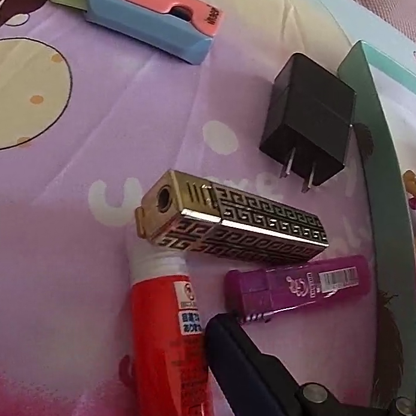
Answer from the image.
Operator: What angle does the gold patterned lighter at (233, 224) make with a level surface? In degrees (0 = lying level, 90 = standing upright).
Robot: 14°
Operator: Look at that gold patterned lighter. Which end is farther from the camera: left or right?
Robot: the right end
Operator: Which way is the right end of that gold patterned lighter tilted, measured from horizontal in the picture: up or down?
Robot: down
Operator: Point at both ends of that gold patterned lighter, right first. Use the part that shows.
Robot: (327, 248) and (137, 202)
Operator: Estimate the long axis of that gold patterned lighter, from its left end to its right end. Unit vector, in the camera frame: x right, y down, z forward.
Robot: [0.77, 0.19, 0.61]
